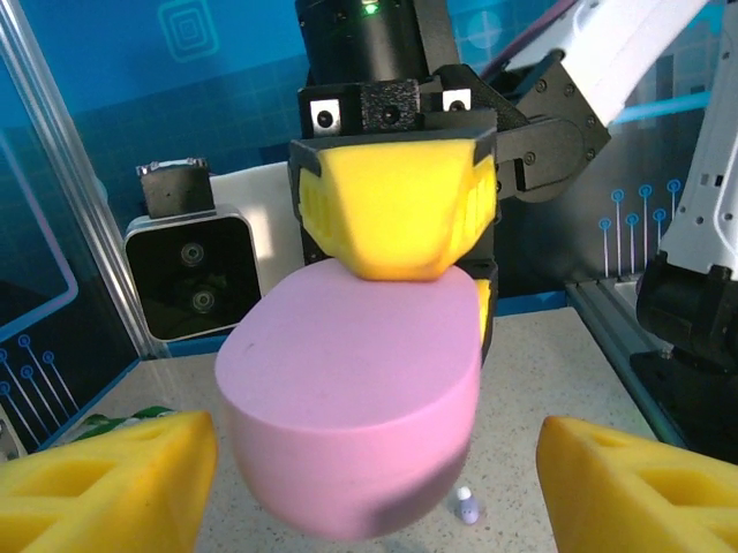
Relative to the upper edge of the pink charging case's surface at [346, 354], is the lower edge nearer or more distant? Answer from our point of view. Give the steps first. Normal (right, down, forward): (-0.06, -0.89, -0.45)
Result: nearer
